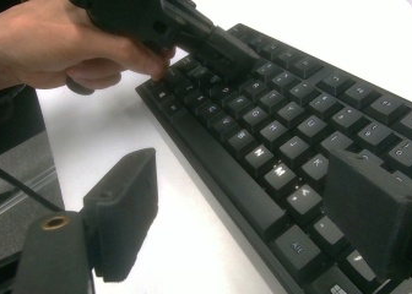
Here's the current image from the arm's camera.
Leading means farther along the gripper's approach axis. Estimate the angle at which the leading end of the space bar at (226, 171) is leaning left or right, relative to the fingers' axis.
left by 33°
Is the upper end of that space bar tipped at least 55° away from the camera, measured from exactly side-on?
no
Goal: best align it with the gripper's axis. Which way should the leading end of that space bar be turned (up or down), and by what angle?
turn it down by 24°
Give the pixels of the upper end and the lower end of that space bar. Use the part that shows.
(177, 114) and (277, 230)
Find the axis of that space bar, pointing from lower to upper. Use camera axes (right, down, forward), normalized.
(-0.49, -0.56, 0.67)
